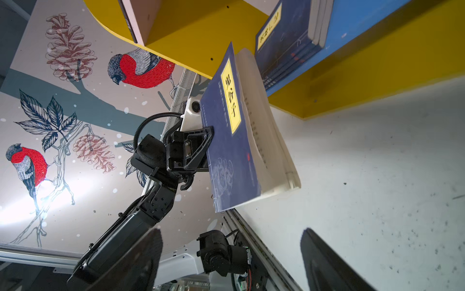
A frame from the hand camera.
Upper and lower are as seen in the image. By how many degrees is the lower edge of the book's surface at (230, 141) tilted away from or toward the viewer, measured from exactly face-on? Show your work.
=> Normal (right, down, forward): (-0.89, 0.00, -0.46)
Result: Toward by 1 deg
